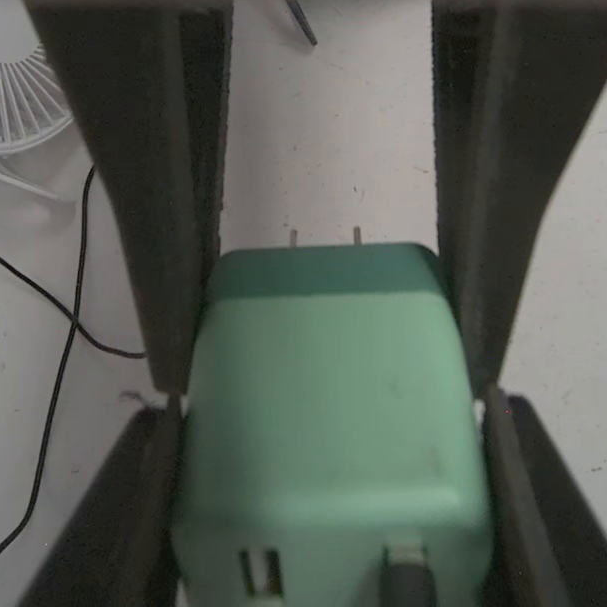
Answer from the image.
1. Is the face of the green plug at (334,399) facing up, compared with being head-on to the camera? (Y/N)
Y
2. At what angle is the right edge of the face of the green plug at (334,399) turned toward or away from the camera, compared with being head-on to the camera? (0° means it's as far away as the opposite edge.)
toward by 1°
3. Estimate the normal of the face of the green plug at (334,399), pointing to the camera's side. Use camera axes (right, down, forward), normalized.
(-0.05, -0.56, -0.83)
